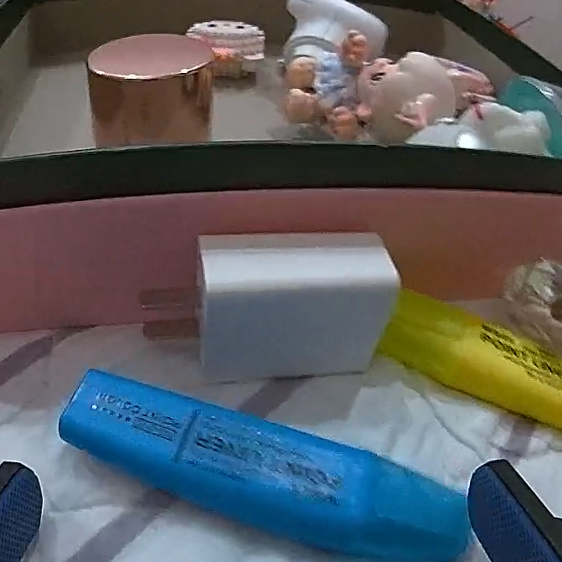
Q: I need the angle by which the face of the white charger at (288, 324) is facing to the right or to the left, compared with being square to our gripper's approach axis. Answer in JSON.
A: {"direction": "right", "degrees": 9}
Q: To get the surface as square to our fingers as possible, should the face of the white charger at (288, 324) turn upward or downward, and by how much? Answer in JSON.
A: {"turn": "up", "degrees": 29}
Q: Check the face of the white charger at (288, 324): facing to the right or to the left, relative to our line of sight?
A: Right.
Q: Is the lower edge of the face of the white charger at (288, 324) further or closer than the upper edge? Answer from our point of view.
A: Further.
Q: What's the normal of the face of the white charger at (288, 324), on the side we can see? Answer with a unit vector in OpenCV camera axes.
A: [0.19, 0.65, -0.74]
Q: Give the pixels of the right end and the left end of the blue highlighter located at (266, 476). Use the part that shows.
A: (468, 539) and (68, 397)
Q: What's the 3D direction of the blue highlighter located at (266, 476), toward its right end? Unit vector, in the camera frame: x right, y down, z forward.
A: [0.94, 0.29, -0.16]
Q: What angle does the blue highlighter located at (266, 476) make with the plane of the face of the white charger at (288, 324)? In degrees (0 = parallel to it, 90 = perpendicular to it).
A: 29°.
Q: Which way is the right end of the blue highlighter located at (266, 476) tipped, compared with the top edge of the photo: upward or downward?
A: Down.
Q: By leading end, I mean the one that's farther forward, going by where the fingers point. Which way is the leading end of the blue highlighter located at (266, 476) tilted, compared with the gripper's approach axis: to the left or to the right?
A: Left.
